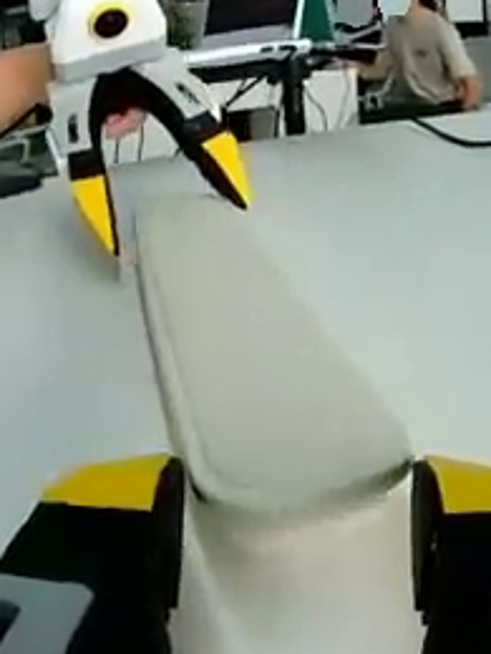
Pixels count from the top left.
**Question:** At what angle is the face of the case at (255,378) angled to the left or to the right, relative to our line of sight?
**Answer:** left by 8°

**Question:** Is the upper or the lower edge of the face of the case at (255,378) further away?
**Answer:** upper

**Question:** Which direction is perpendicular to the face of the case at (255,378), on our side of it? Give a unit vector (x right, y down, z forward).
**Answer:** (-0.08, -0.85, -0.52)

